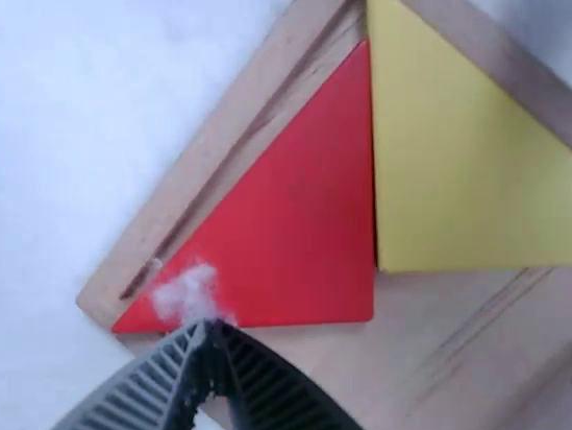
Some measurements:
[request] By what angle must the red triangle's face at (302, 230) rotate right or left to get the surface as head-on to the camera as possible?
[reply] 0°
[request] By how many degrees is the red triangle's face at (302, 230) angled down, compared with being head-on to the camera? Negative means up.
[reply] 6
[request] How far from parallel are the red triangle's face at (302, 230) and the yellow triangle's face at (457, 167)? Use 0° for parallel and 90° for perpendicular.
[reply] 2°
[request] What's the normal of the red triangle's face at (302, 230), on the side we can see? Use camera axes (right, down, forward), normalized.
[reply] x=-0.03, y=0.07, z=-1.00
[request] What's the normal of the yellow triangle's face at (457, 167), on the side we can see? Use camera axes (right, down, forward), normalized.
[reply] x=-0.01, y=0.09, z=-1.00
